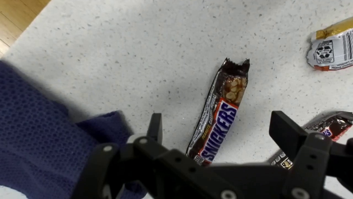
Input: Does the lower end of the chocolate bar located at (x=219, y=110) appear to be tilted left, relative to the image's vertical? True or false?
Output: True
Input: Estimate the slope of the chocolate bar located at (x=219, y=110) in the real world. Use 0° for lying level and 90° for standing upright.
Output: 5 deg
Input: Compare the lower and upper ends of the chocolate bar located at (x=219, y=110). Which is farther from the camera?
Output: Lower
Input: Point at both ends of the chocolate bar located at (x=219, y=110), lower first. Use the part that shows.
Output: (x=198, y=163) and (x=241, y=56)
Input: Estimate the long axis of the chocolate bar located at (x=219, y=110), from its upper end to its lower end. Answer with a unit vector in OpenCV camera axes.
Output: x=-0.27, y=0.89, z=0.36
